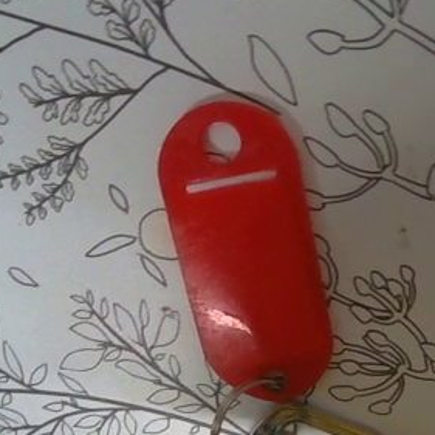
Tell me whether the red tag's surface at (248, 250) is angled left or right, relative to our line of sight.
left
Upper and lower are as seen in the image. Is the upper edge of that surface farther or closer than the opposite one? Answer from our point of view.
closer
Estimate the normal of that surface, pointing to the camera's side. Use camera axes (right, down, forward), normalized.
x=-0.26, y=0.22, z=-0.94
